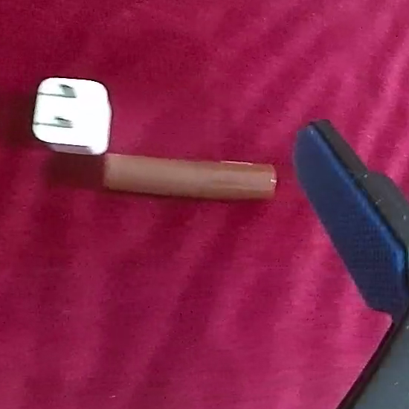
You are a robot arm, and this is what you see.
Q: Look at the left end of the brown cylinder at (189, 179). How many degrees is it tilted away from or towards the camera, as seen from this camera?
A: 6 degrees towards.
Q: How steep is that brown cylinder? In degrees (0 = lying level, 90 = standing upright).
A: 1 degree.
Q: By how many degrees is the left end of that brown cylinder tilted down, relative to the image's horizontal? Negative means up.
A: -4
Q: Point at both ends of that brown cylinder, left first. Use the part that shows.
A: (103, 170) and (276, 183)
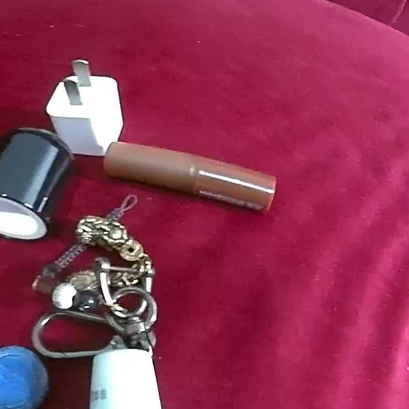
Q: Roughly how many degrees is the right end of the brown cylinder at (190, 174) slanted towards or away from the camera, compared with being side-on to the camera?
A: 5 degrees towards.
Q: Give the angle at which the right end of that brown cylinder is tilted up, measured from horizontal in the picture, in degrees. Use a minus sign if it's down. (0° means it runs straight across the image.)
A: -14
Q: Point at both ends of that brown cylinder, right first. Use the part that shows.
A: (273, 197) and (105, 156)
